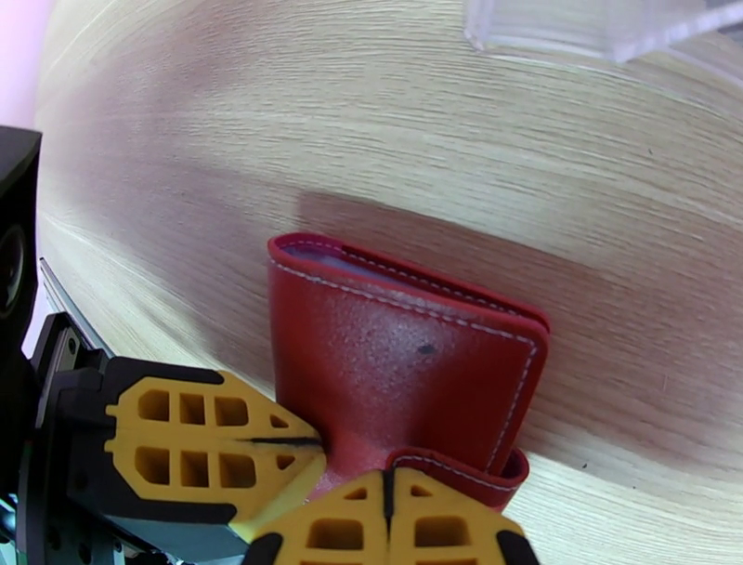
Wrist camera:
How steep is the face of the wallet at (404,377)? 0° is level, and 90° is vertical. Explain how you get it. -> Normal (right, down, forward): x=-0.53, y=0.29, z=-0.80
Up: x=-0.53, y=0.30, z=-0.79
Result: 1°
